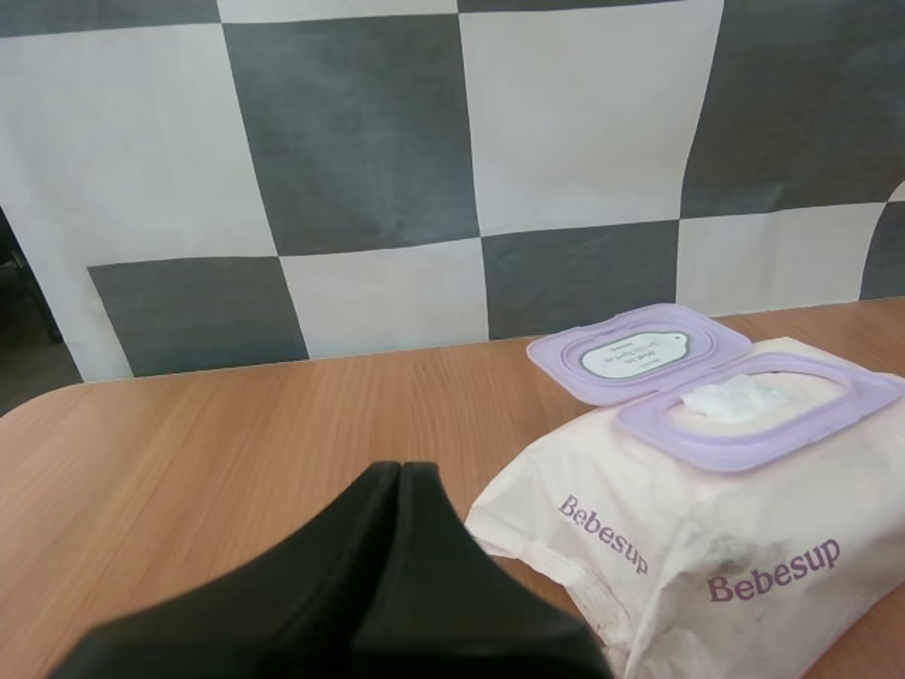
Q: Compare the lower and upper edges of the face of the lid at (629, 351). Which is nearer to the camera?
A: Lower
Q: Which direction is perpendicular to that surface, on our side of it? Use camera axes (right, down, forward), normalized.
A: x=-0.08, y=-0.87, z=-0.48
